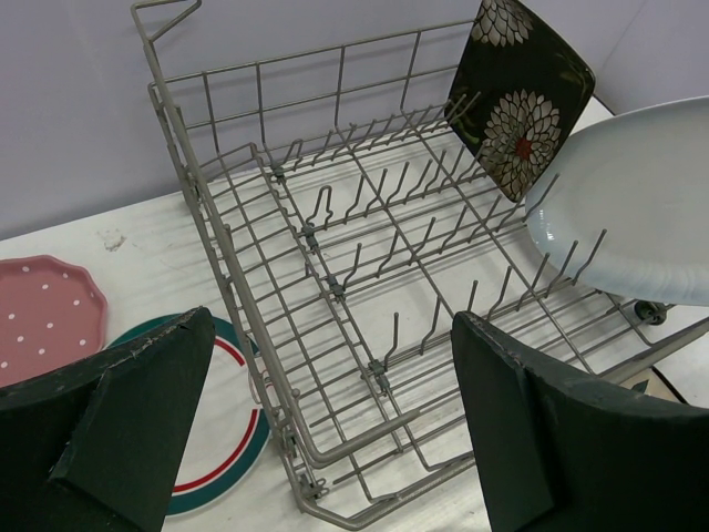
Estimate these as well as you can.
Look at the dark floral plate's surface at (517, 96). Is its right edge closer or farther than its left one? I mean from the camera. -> Closer
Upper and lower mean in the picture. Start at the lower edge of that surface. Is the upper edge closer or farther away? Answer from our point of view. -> Closer
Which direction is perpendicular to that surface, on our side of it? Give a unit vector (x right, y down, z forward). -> [-0.91, 0.31, -0.30]
